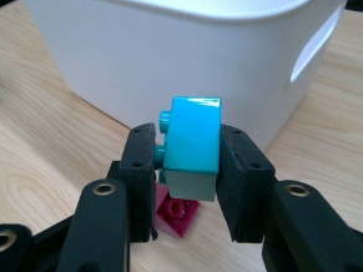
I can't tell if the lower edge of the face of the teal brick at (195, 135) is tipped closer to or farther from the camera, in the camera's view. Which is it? Closer
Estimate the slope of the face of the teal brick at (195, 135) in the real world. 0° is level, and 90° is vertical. 10 degrees
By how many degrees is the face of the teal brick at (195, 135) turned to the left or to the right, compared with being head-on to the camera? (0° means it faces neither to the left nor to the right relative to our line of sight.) 0 degrees
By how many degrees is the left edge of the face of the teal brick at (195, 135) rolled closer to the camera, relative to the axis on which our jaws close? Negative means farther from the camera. -6
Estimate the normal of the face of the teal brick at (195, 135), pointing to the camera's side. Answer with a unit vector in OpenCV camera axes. [-0.04, -0.51, -0.86]
